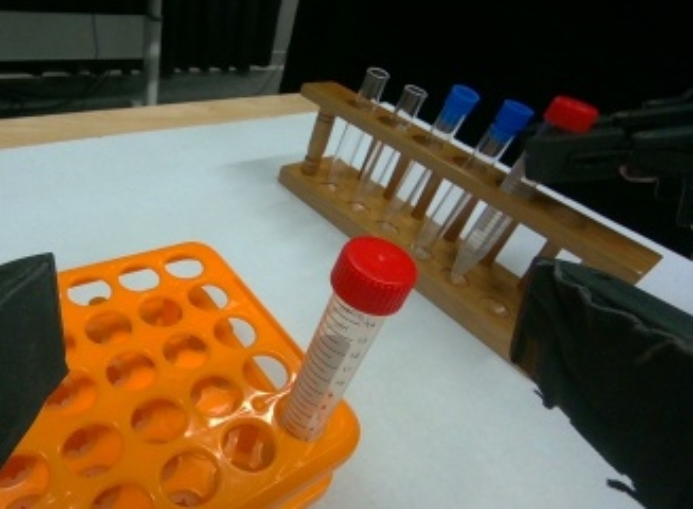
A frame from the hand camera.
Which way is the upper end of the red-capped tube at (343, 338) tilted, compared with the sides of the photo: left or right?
right
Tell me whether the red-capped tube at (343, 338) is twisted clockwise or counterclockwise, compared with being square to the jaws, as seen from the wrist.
clockwise
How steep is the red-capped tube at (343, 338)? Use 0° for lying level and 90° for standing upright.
88°
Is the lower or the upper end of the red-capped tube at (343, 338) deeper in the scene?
the lower end
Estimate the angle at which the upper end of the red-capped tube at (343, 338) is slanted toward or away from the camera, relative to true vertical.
2° away from the camera
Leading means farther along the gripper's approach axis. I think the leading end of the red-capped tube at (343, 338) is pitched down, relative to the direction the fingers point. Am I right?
yep
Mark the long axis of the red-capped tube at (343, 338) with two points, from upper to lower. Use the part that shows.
(390, 242) and (293, 436)
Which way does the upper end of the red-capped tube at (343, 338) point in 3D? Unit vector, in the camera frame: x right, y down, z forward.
[0.33, -0.78, -0.54]
